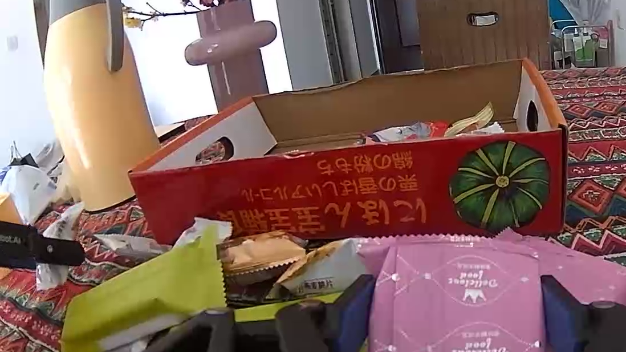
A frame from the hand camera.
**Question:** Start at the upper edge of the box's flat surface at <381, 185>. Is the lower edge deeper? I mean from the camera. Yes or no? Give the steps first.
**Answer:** Normal (right, down, forward): [-0.35, 0.45, -0.83]
Result: yes

